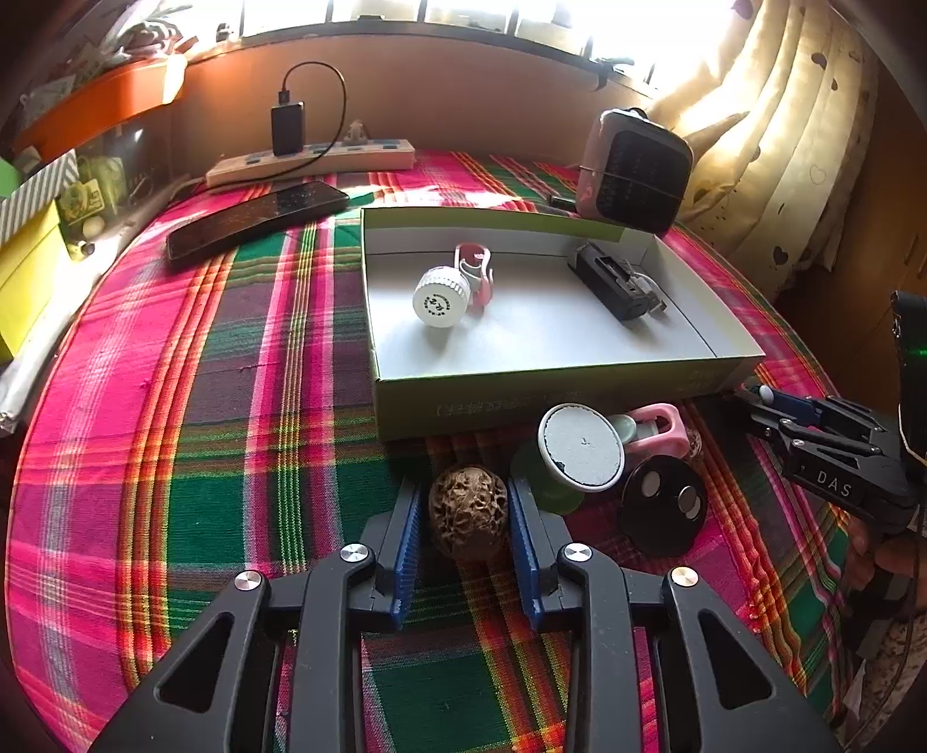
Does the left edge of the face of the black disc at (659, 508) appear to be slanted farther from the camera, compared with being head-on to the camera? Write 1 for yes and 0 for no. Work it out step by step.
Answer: Normal (right, down, forward): x=0.07, y=-0.26, z=-0.96
Result: 0
